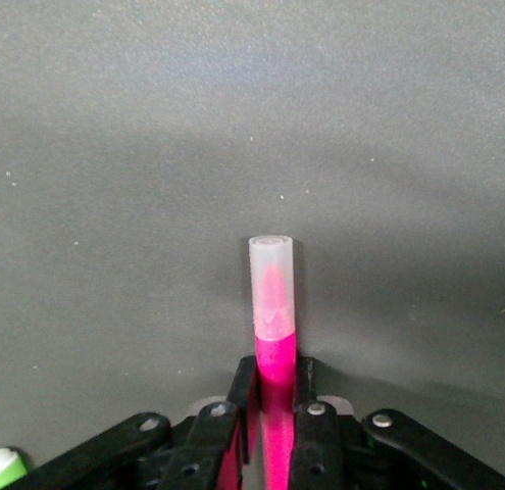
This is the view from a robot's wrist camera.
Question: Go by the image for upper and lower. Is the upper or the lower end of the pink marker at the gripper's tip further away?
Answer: lower

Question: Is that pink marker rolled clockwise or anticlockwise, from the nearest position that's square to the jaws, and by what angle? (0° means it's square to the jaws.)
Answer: 0 degrees

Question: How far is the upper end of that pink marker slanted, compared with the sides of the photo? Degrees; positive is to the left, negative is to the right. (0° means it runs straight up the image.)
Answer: 2

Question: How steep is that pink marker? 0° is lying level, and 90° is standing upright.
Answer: 6 degrees

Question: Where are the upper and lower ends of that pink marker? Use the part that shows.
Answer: x=270, y=236 and x=279, y=489

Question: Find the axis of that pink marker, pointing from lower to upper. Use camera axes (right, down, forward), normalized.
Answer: (-0.04, -0.99, -0.16)

